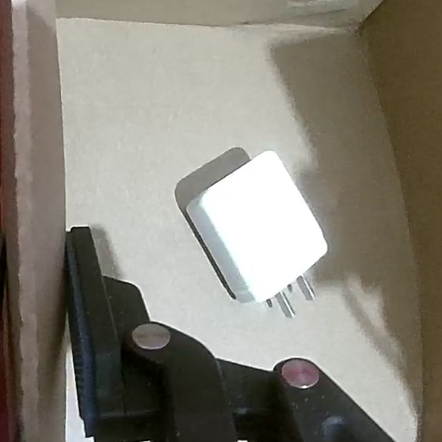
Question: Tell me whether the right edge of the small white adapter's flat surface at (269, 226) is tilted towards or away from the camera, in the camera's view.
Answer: Away from the camera

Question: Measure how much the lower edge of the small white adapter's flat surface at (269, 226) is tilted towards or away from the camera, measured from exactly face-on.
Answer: Towards the camera by 12°

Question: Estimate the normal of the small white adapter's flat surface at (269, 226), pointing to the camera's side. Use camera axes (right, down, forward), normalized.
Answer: (0.36, -0.20, -0.91)

